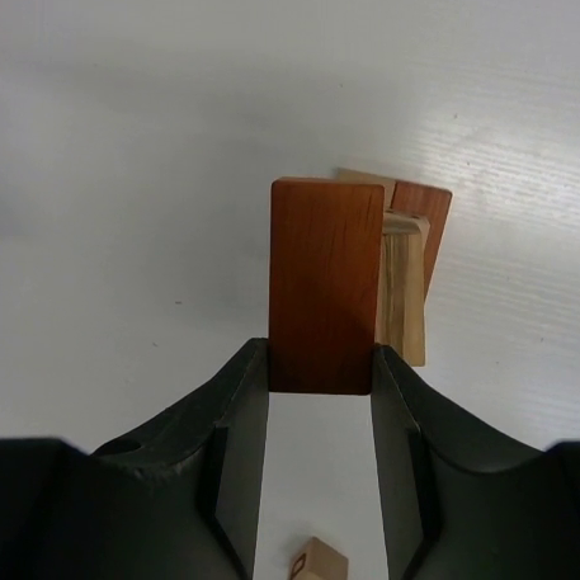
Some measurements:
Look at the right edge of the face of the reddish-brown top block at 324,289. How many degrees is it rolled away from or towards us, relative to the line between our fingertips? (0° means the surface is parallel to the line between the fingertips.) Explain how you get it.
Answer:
Normal (right, down, forward): (-0.08, 0.26, -0.96)
Line between the fingertips: (1.00, -0.01, -0.06)
Result: Towards us by 1 degree
